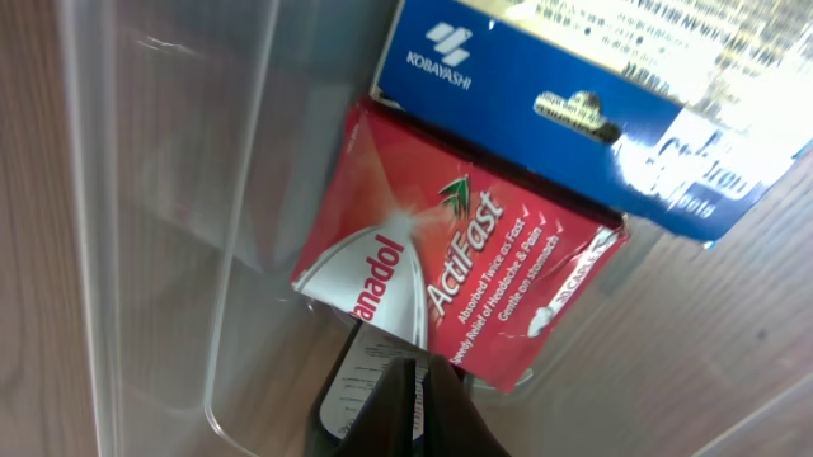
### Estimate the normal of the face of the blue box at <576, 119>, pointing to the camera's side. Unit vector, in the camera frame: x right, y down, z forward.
[-0.22, 0.44, -0.87]

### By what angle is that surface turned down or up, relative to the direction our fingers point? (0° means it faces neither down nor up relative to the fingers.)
down by 1°

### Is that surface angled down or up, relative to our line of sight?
down

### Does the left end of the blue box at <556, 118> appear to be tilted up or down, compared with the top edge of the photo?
up

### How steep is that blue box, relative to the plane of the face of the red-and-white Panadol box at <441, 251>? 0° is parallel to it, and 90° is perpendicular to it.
3°

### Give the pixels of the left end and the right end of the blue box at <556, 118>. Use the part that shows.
<388, 40> and <753, 212>

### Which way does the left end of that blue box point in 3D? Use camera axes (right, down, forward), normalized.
[-0.90, -0.43, 0.02]

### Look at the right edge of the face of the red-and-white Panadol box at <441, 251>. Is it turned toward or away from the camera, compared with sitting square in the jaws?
toward

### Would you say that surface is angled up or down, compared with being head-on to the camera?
down

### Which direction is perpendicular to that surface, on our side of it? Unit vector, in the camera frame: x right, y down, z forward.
[-0.24, 0.36, -0.90]

